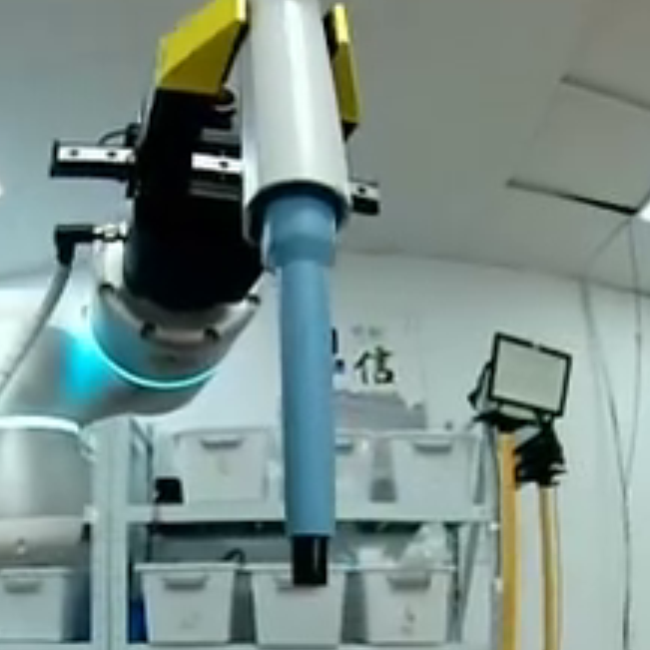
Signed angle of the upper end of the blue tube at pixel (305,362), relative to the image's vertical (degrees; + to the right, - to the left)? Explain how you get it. Ends: upper (295,187); lower (309,540)
Result: -2
